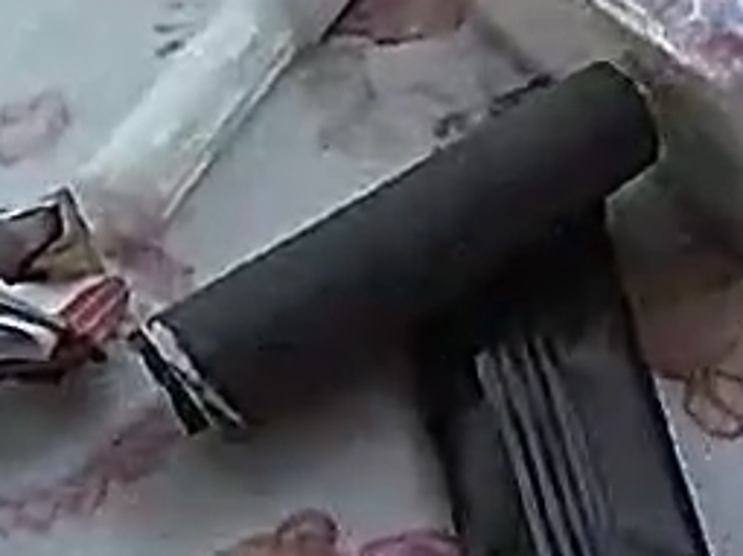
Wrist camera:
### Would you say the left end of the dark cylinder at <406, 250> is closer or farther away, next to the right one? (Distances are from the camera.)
closer

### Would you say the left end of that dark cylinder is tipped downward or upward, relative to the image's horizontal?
downward

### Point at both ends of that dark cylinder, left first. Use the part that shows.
<170, 404> and <643, 97>

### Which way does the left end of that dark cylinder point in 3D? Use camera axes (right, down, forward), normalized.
[-0.83, 0.54, -0.13]

